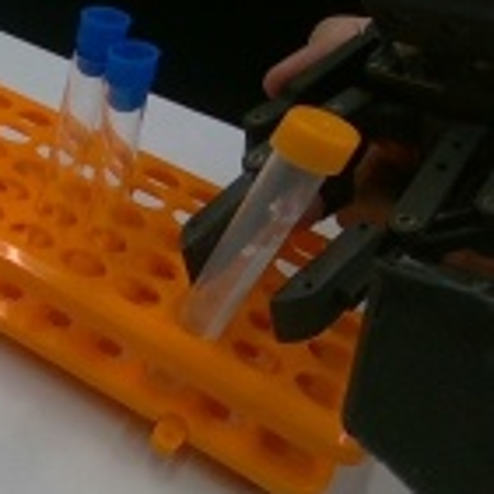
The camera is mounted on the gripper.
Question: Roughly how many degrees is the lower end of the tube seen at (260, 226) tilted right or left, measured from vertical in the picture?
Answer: 32° left

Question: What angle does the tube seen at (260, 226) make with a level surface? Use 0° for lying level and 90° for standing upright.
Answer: 89°

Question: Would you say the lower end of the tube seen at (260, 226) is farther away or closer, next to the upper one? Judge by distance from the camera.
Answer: farther away

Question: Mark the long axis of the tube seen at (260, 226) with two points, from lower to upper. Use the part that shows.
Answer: (194, 332) and (331, 112)

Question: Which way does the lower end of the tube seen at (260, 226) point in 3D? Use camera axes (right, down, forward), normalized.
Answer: (-0.43, 0.76, 0.48)

